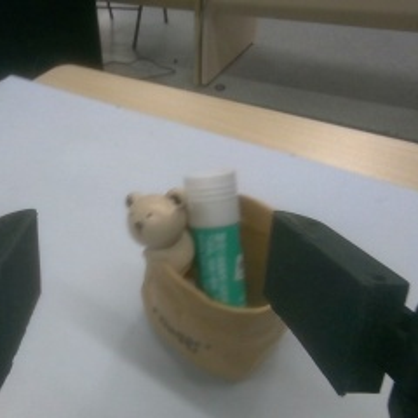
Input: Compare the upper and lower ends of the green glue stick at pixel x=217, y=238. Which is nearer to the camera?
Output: upper
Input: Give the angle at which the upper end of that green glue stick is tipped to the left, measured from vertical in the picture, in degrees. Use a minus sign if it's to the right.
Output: 5
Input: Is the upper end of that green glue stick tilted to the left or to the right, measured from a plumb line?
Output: left
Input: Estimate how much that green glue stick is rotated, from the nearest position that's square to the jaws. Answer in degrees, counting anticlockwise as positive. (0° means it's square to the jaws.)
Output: 8
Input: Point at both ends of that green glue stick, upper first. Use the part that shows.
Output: x=211, y=172 and x=223, y=306
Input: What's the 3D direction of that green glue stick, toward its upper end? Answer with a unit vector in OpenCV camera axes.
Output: (-0.09, -0.98, -0.16)
